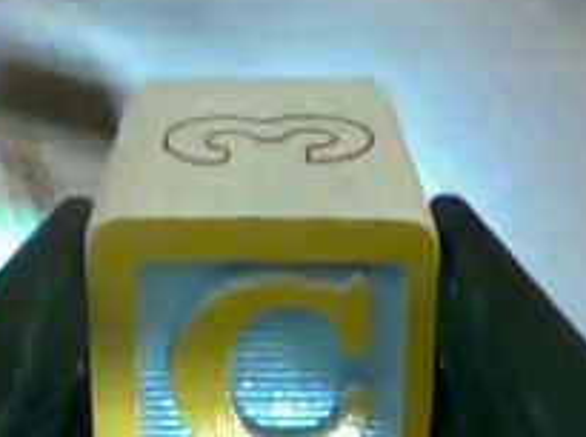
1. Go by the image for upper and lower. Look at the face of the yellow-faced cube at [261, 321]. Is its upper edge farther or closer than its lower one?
Closer
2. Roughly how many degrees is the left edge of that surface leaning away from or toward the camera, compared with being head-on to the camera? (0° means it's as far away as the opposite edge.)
2 degrees toward
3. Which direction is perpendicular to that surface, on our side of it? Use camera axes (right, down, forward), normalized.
[0.06, 0.50, -0.87]
